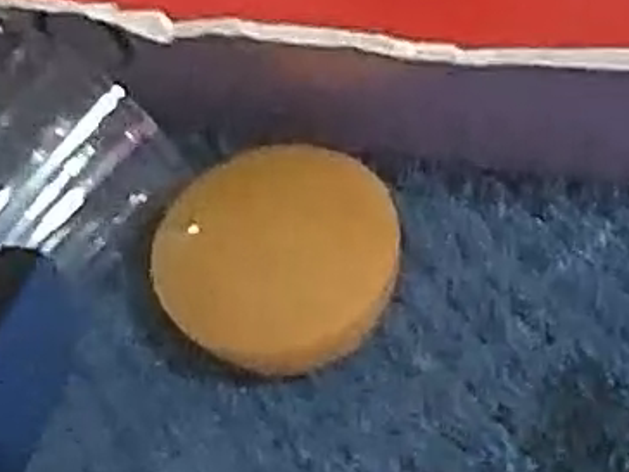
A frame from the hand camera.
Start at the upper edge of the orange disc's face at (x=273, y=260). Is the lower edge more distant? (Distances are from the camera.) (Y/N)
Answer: N
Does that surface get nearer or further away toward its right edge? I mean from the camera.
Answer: Nearer.
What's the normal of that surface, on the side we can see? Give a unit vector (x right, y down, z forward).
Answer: [-0.20, -0.50, -0.84]
